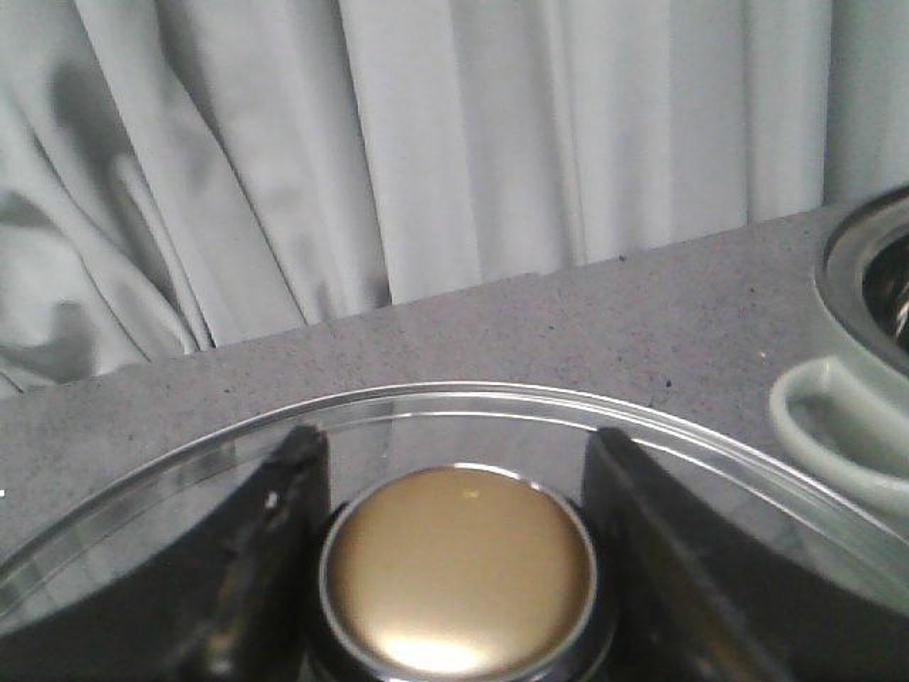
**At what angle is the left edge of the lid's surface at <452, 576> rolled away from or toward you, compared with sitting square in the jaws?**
away from me by 3 deg

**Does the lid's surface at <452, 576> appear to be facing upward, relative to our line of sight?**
yep

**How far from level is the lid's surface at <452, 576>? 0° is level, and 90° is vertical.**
9 deg

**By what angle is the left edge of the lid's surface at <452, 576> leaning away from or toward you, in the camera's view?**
away from me by 1 deg

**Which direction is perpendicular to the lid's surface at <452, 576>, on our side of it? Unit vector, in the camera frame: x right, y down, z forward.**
[-0.01, -0.83, -0.56]

